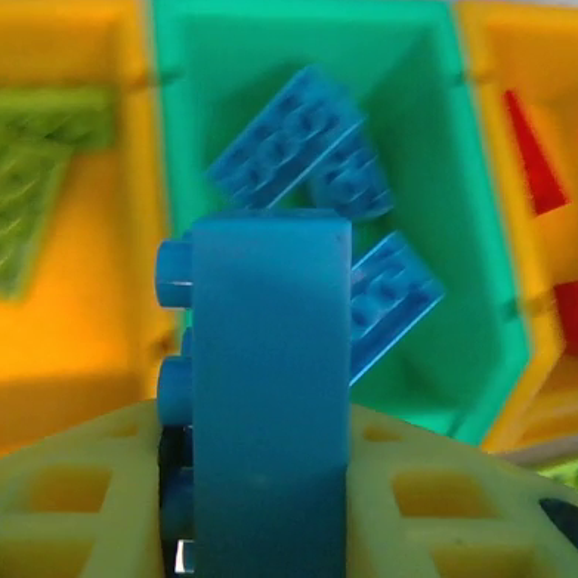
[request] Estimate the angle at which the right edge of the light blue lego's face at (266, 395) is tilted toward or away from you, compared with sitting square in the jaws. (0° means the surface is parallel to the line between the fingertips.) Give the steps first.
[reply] Normal (right, down, forward): x=0.03, y=0.20, z=-0.98
Line between the fingertips: x=1.00, y=0.00, z=0.05
Result: 1 deg toward me
